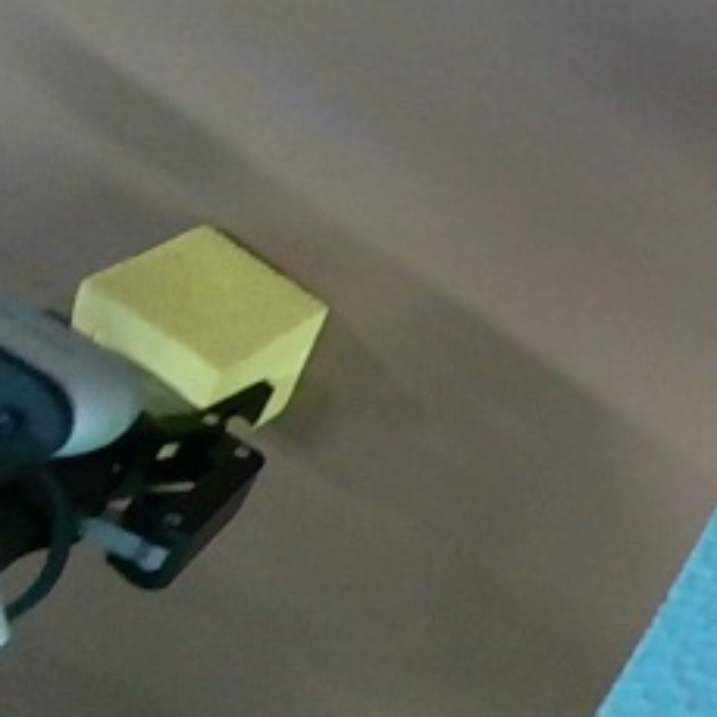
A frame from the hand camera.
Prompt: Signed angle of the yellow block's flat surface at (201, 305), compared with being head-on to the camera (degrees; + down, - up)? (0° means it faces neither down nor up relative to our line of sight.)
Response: -47

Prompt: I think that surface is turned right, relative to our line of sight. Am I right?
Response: yes

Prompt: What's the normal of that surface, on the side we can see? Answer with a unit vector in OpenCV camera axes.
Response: (0.28, -0.69, -0.67)

